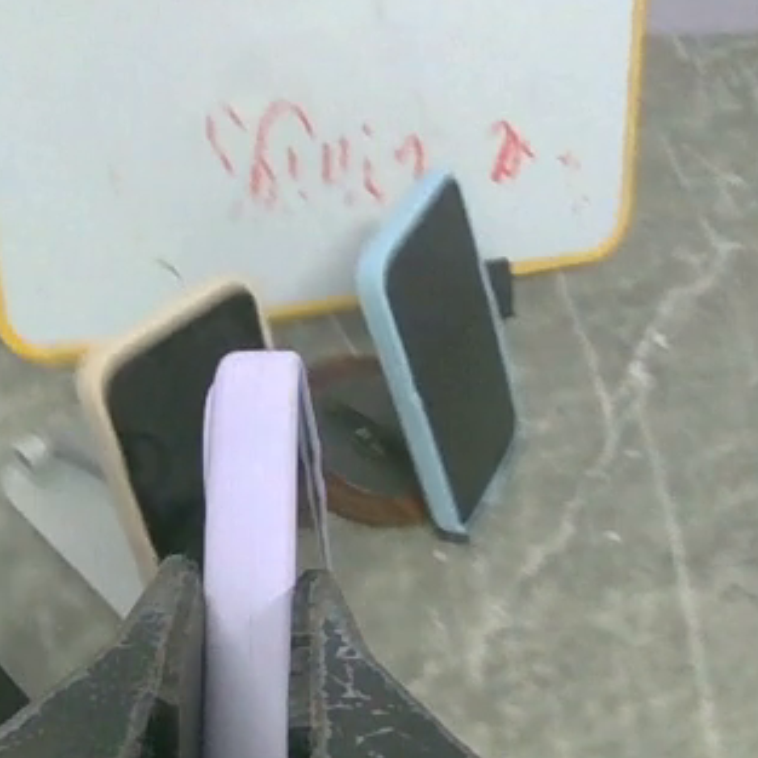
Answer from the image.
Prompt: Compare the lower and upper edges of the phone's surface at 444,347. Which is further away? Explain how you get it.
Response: Normal (right, down, forward): [0.85, 0.11, -0.51]
Result: lower

